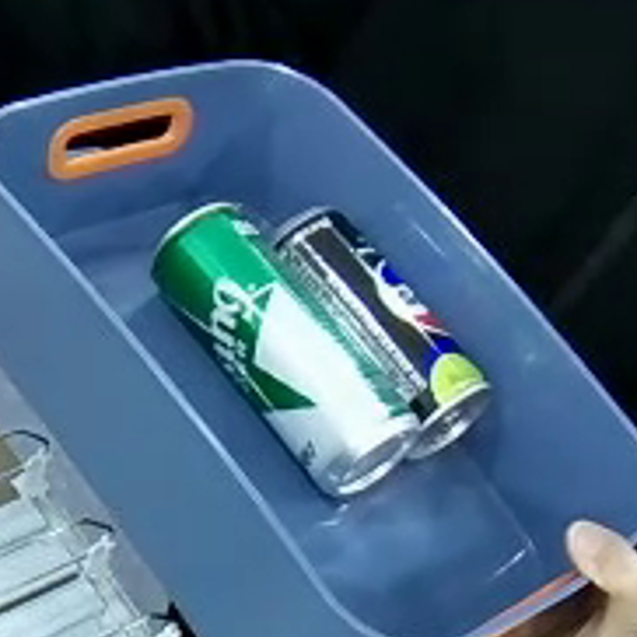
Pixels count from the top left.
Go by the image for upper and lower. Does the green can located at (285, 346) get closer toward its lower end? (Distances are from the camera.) yes
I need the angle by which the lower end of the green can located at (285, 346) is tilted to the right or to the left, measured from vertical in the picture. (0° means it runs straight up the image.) right by 39°
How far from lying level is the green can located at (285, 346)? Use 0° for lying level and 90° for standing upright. 5°
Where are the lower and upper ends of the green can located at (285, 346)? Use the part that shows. (385, 475) and (180, 220)
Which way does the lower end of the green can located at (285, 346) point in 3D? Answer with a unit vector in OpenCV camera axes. (0.60, 0.73, -0.33)
